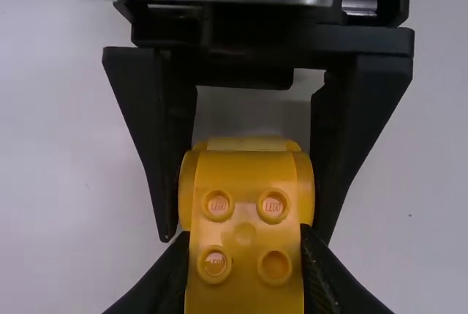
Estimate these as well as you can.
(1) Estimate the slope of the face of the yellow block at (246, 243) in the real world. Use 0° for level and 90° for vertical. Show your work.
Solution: Normal (right, down, forward): [-0.01, -0.34, -0.94]
Up: [-0.03, -0.35, -0.94]
Result: 1°
